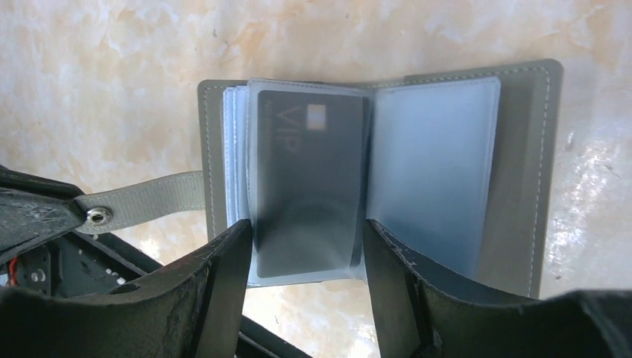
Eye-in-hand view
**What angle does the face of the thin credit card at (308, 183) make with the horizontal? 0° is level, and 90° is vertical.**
39°

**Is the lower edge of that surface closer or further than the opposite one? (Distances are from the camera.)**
Further

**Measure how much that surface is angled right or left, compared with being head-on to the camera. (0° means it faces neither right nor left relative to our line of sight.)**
Right by 11°

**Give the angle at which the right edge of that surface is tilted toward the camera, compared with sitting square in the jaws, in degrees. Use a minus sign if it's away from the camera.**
-11

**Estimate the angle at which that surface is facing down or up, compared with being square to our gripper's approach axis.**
Up by 38°

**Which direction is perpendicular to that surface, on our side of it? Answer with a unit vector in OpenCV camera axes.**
(0.21, 0.19, -0.96)

